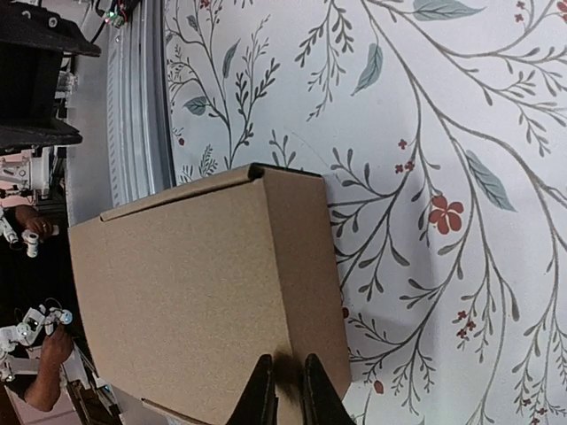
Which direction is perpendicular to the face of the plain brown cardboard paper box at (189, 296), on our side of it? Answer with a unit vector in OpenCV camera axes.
x=-0.47, y=0.04, z=-0.88
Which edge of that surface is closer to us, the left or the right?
Right.
